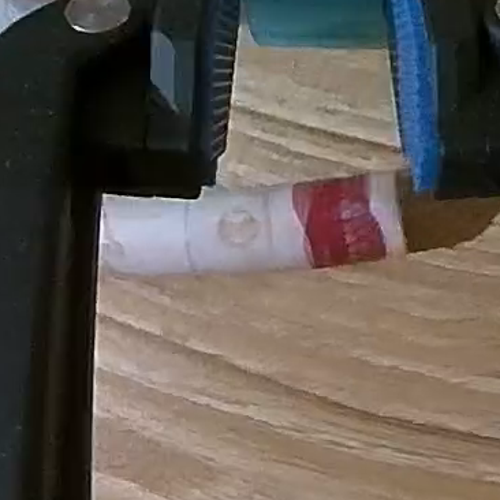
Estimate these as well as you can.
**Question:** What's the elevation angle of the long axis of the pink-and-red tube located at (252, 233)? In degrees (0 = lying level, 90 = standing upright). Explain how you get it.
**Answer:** Ends: right (404, 214); left (99, 239)
Axis, left to right (right, down, forward): (0.98, -0.09, -0.20)
Up: (-0.20, -0.06, -0.98)
Result: 0 deg.

